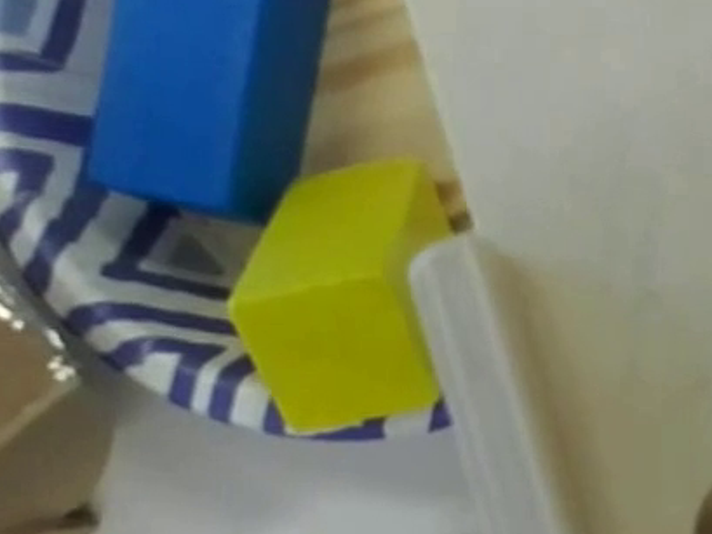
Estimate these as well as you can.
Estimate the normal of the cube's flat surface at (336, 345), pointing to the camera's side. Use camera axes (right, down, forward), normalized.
x=-0.21, y=0.33, z=-0.92
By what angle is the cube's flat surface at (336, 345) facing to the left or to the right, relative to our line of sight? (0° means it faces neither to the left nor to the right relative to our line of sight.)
left by 14°
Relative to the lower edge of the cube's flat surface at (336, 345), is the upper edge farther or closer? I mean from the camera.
closer
